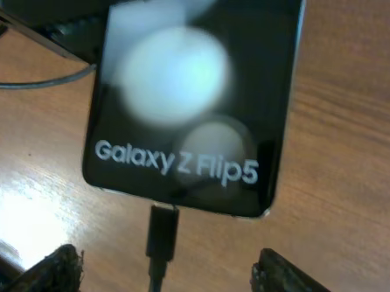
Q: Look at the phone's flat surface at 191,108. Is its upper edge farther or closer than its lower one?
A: farther
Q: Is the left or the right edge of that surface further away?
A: left
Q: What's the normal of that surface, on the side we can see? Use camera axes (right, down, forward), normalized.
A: x=-0.23, y=-0.09, z=-0.97
